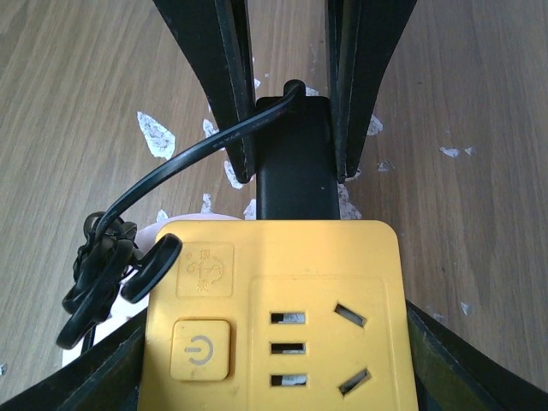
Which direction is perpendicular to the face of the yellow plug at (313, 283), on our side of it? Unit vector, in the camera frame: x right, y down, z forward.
[0.02, -0.33, -0.95]
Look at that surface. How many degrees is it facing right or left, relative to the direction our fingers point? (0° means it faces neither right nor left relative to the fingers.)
2 degrees right
